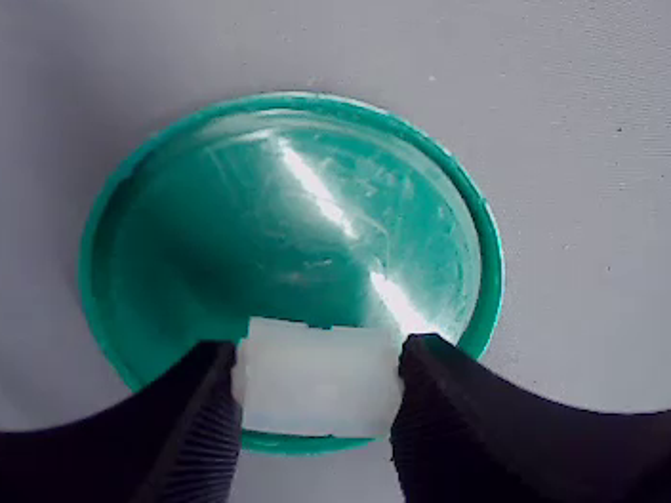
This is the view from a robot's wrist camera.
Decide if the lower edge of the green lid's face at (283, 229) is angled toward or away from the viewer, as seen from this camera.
away from the viewer

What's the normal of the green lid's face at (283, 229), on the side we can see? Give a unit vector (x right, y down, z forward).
(0.14, 0.28, -0.95)

